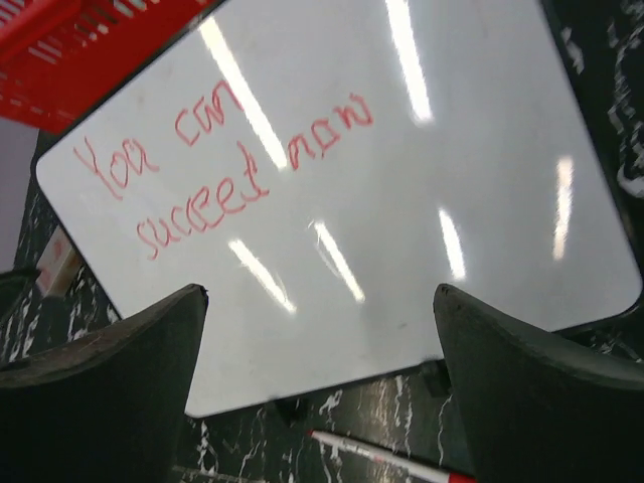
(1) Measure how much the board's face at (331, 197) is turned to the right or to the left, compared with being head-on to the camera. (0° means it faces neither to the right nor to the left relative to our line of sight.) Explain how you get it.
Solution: Normal (right, down, forward): [-0.30, 0.34, -0.89]
Result: 17 deg to the left.
